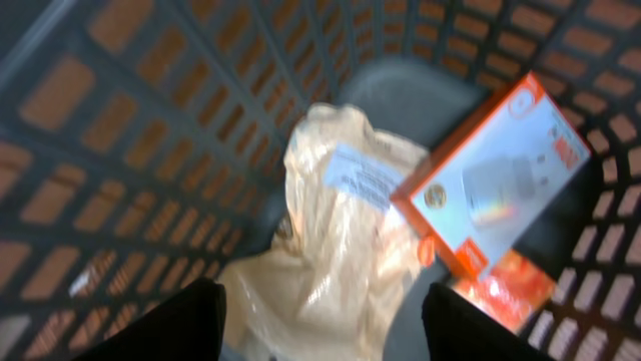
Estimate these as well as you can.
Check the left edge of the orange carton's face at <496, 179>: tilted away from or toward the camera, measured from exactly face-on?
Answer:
Toward the camera.
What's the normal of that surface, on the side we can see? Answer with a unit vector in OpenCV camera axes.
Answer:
[0.21, -0.08, -0.97]
